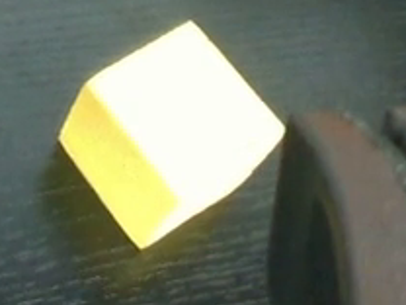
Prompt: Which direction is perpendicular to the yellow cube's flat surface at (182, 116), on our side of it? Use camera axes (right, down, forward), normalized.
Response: x=0.28, y=-0.40, z=-0.87

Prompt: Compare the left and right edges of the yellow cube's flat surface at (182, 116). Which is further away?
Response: right

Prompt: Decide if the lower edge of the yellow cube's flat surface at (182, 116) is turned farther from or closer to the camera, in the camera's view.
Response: closer

